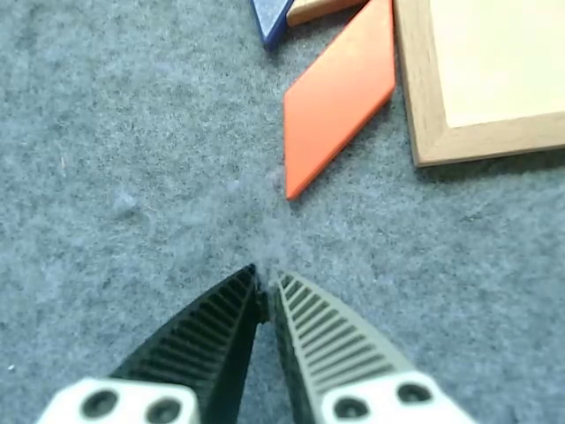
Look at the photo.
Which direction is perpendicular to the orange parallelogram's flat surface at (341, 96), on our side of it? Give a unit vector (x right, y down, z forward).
[-0.14, -0.07, -0.99]
